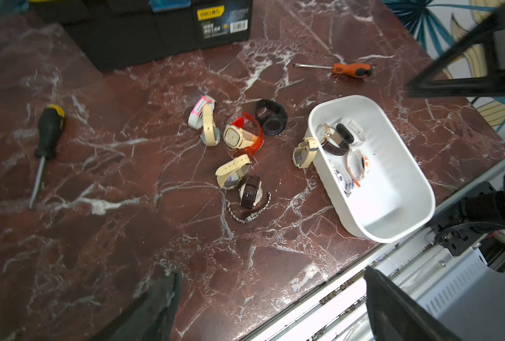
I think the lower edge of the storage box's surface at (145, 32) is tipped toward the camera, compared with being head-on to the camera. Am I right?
no

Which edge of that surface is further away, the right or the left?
the right edge

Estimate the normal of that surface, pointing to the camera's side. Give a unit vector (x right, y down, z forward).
(0.44, 0.88, -0.19)

